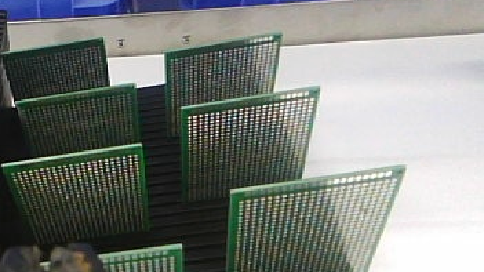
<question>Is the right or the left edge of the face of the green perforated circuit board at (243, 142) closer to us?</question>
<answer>left</answer>
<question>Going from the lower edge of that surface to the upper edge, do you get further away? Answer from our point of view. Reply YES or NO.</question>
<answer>NO</answer>
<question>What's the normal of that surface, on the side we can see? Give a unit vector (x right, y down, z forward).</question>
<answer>(0.31, 0.73, -0.61)</answer>
